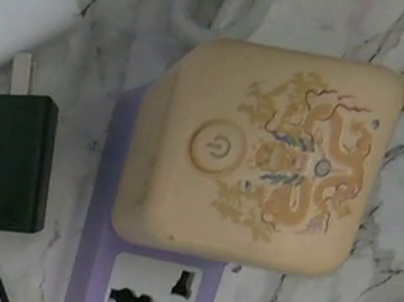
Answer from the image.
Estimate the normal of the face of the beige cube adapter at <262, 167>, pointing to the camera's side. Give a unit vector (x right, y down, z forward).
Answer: x=0.33, y=-0.07, z=-0.94
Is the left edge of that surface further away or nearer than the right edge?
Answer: nearer
